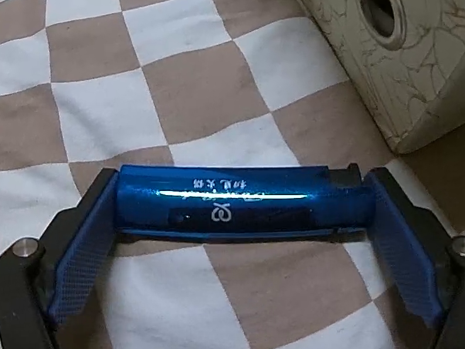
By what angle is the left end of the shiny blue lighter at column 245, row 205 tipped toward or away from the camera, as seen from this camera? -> 0°
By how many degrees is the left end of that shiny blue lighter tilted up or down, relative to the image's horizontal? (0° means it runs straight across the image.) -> 0°
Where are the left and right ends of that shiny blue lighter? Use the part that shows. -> column 114, row 200 and column 375, row 198
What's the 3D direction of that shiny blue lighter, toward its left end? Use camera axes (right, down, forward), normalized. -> (-1.00, 0.00, 0.03)
